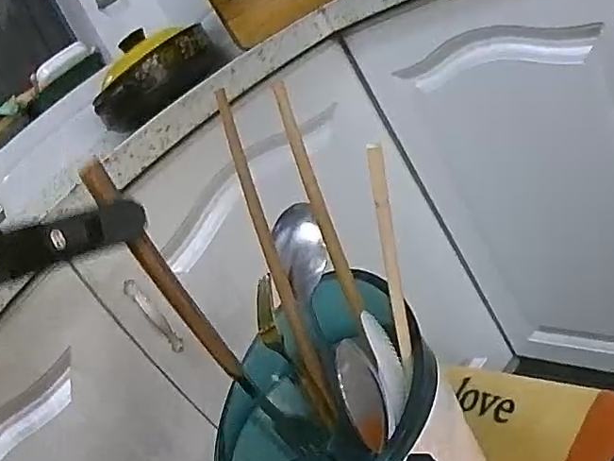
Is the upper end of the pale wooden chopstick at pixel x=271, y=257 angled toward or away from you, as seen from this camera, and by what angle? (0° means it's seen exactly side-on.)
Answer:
3 degrees toward me.
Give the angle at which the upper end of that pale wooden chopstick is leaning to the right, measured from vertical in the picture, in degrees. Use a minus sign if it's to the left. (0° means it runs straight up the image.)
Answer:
-19
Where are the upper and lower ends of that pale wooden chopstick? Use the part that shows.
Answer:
x=219, y=88 and x=336, y=422
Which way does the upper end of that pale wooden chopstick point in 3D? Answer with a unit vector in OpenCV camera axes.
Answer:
(-0.33, -0.94, -0.03)
